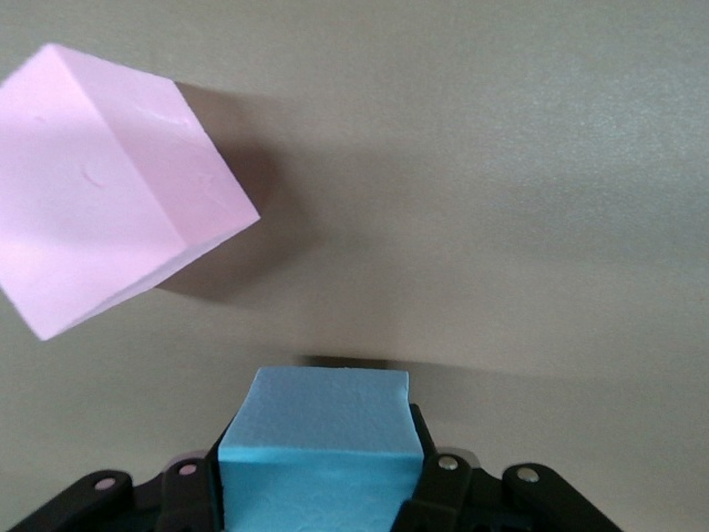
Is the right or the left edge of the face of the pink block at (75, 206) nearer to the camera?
right
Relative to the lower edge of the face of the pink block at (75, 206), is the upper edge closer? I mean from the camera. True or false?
true
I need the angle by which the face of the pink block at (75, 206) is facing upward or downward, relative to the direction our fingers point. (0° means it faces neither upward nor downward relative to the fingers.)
down by 7 degrees
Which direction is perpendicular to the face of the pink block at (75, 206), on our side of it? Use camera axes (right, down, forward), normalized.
(-0.08, 0.24, -0.97)
